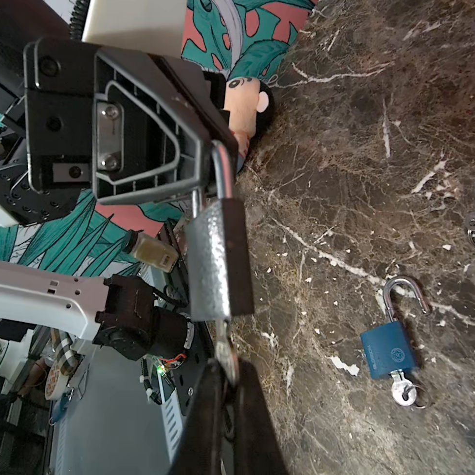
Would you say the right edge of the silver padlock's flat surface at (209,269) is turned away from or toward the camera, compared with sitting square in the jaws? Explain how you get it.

Normal (right, down, forward): x=-0.80, y=0.02, z=-0.61
Line between the fingertips: x=1.00, y=-0.01, z=0.05
Result: Toward the camera.

